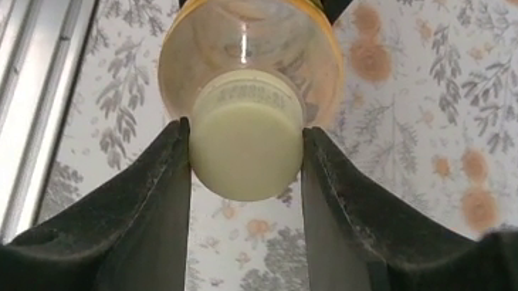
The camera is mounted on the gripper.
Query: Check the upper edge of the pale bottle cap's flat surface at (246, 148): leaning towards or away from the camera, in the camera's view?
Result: towards
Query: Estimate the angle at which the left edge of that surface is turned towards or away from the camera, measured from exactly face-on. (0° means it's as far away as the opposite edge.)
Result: 2 deg away
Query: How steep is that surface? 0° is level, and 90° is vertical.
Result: 46 deg
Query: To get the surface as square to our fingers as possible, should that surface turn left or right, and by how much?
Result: 0 deg
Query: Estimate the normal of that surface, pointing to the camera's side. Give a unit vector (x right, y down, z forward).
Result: [0.00, 0.51, -0.86]
